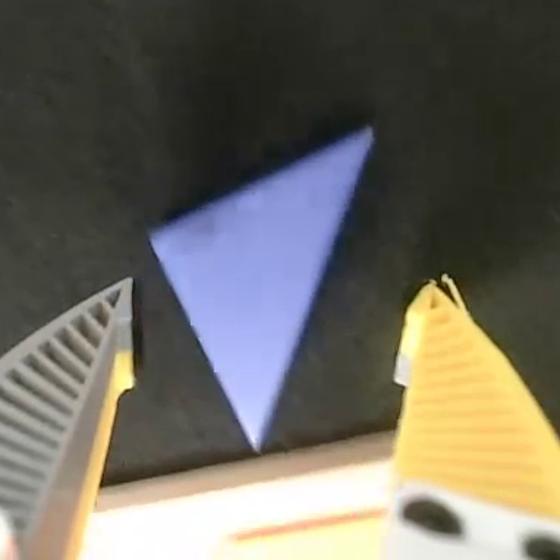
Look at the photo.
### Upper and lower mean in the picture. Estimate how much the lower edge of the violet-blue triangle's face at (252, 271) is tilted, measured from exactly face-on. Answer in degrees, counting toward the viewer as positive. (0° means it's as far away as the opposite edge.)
-25

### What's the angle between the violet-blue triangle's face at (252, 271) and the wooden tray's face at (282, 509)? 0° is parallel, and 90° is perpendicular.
1 degree

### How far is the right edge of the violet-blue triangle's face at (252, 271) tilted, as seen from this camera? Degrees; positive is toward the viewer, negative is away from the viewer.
5

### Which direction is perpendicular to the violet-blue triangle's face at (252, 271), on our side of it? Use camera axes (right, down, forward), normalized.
x=-0.04, y=0.44, z=-0.90

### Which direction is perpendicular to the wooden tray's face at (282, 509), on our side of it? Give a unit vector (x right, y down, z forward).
x=-0.06, y=0.43, z=-0.90

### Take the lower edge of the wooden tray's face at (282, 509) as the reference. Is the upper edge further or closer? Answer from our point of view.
Closer

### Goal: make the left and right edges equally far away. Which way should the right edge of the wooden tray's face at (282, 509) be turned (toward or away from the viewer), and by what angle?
Turn it away from the viewer by 6 degrees

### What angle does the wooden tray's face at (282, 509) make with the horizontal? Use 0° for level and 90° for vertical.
0 degrees

